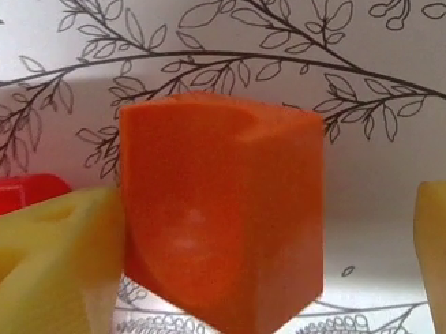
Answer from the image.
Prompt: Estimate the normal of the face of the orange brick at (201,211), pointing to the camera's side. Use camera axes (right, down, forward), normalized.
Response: x=-0.55, y=0.22, z=-0.80

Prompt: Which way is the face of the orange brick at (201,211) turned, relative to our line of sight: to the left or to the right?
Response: to the left

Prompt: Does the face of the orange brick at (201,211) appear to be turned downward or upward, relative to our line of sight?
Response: downward

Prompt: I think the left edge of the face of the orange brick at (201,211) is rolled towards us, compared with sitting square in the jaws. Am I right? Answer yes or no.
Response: no

